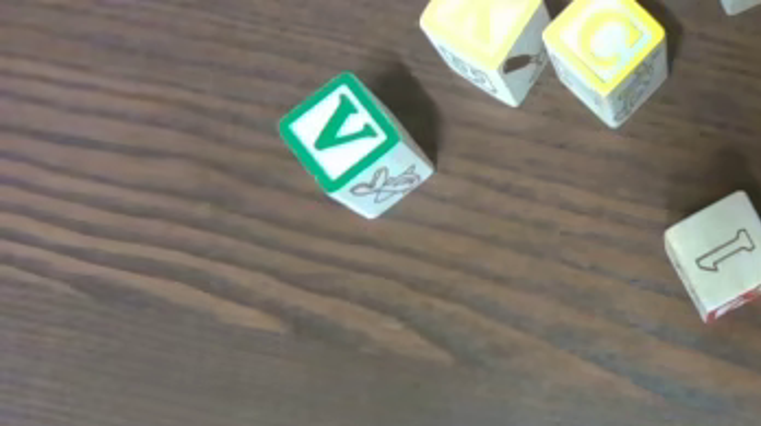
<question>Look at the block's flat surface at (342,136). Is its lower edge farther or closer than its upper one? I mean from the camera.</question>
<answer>closer</answer>
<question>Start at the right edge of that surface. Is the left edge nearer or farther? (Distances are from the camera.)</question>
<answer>farther</answer>
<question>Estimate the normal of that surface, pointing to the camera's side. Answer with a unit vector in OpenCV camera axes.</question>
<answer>(-0.38, -0.25, -0.89)</answer>
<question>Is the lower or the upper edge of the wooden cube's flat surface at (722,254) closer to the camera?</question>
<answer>the lower edge</answer>
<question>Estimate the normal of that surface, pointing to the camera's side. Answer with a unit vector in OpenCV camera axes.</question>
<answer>(-0.41, -0.24, -0.88)</answer>
